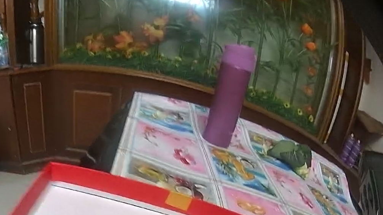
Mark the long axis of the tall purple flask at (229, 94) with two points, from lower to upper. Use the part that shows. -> (214, 145) and (240, 42)
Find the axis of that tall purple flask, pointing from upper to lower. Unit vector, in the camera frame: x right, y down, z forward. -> (-0.26, 0.93, 0.24)
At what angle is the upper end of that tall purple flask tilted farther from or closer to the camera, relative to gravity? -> closer to the camera by 2 degrees
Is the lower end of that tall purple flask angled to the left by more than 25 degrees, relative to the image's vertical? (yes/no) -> no
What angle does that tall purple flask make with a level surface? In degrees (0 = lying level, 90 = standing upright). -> 86 degrees
